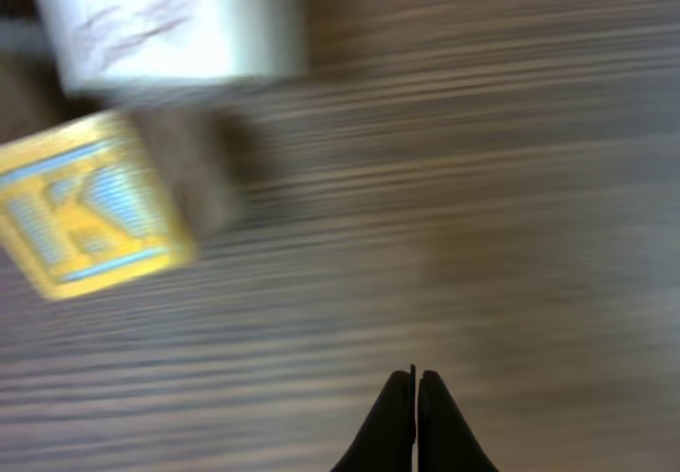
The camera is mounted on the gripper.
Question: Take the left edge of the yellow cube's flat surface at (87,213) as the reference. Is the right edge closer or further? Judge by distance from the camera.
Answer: Closer

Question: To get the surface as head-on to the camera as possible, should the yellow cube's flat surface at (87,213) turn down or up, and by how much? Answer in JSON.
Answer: {"turn": "up", "degrees": 21}

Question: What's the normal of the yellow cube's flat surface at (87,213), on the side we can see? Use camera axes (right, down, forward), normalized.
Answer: x=-0.10, y=0.35, z=-0.93

